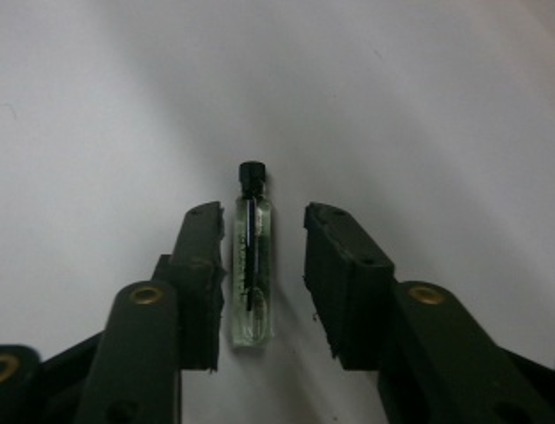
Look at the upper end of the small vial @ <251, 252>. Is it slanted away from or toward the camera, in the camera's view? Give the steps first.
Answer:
Ends: upper <253, 163>; lower <250, 345>
Axis, lower to upper (right, down, forward): (-0.01, -0.96, 0.27)
Result: away
